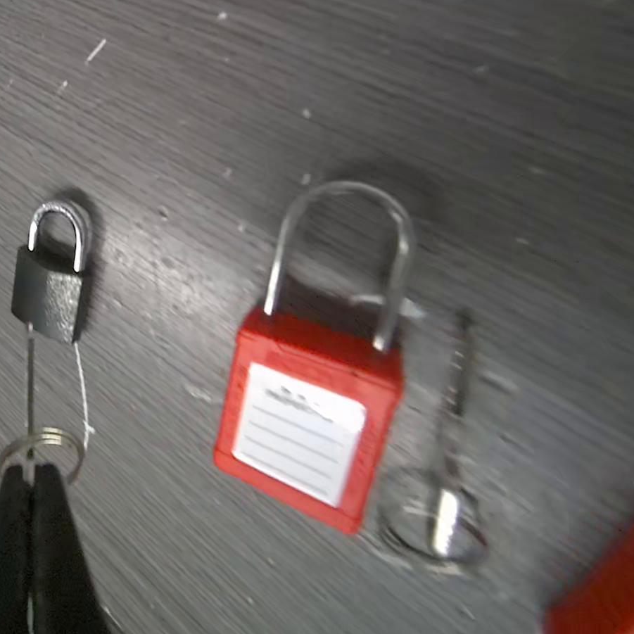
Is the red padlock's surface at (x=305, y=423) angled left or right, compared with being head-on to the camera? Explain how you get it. Normal (right, down, forward): x=-0.14, y=0.35, z=-0.93
Result: Left
